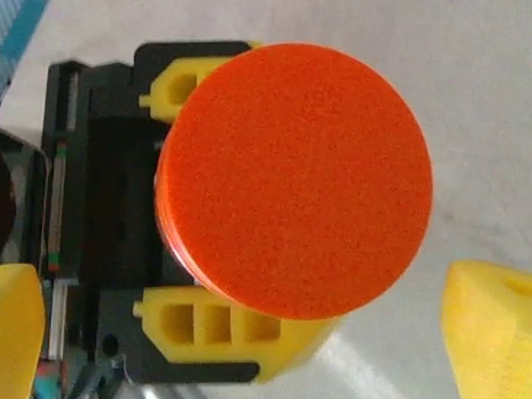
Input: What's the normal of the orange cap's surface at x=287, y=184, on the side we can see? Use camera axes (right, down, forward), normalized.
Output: (0.11, -0.02, -0.99)
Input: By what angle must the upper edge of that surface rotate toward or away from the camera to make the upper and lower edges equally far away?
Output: turn it 3° toward the camera
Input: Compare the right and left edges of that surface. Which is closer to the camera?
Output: left
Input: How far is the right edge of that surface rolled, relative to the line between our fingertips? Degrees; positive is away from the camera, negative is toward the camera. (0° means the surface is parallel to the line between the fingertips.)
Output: 3
